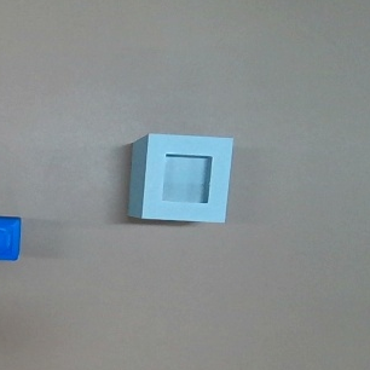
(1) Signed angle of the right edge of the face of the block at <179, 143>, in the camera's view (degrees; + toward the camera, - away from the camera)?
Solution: -18
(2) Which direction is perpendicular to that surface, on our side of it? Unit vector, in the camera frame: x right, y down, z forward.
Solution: [0.32, -0.05, -0.95]
